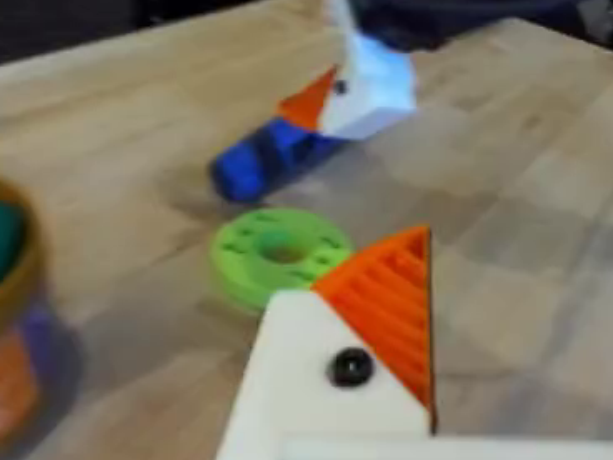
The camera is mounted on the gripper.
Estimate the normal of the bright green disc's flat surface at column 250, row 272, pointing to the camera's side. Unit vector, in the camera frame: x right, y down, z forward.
[0.07, -0.72, -0.69]
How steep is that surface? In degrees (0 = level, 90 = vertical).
6 degrees.
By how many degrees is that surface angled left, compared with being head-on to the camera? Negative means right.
0
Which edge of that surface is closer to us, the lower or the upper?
Lower.
